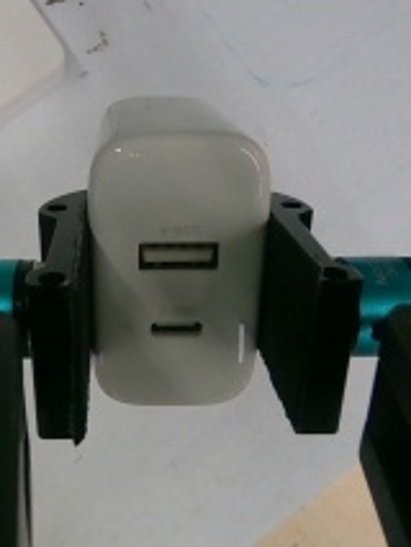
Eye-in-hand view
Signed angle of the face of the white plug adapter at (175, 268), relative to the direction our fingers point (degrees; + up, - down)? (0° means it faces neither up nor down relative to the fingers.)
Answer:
0
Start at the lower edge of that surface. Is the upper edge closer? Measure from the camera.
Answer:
Yep.
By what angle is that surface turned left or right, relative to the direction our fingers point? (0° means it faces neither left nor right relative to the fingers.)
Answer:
1° left.
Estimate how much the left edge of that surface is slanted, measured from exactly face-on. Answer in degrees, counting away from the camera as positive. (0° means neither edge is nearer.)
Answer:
-5
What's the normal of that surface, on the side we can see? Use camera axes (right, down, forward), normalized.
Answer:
x=0.13, y=0.36, z=-0.92
